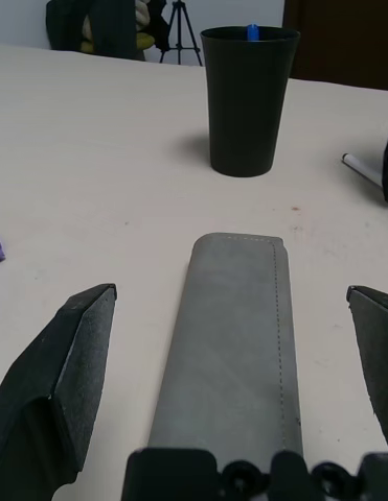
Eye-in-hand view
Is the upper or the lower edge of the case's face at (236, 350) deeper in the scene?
upper
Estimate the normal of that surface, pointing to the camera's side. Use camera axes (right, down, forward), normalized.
[-0.02, -0.80, -0.60]
